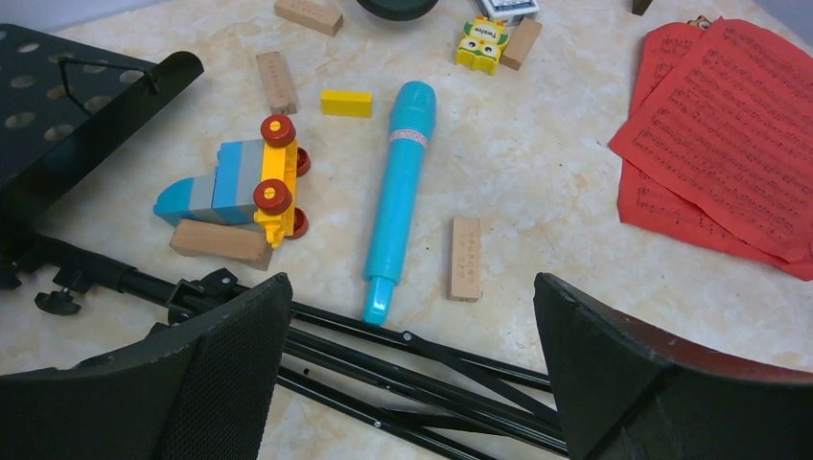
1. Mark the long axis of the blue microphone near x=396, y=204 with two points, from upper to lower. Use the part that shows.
x=421, y=81 and x=372, y=323
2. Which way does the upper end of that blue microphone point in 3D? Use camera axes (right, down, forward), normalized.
(0.17, -0.92, 0.36)
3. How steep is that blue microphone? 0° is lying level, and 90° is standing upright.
4°.
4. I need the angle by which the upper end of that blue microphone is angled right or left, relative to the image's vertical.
Right by 11°.
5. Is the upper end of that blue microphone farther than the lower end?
Yes.
